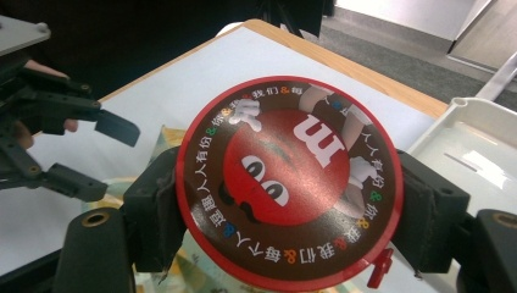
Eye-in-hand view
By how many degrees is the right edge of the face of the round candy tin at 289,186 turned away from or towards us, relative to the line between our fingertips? 0°
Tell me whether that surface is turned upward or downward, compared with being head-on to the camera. Up
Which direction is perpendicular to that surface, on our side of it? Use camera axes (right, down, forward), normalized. (0.02, -0.43, -0.90)
